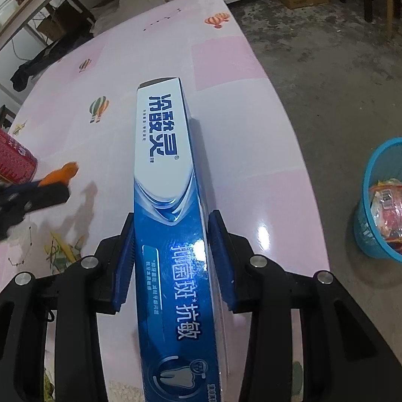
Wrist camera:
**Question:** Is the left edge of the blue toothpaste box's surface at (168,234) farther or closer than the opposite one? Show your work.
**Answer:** Normal (right, down, forward): x=-0.13, y=-0.41, z=-0.90
Result: Farther

